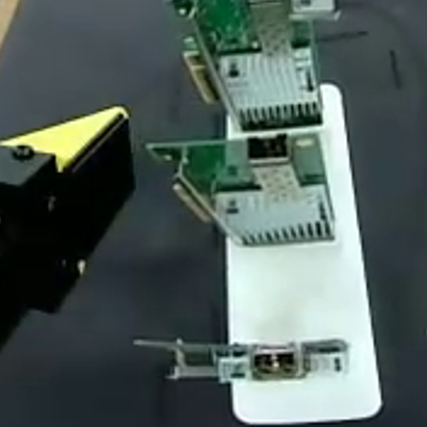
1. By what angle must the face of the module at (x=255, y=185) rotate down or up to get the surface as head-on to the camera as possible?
turn it 66° up
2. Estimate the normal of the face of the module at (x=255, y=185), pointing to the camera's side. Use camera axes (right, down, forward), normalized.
(-0.01, 0.93, -0.36)
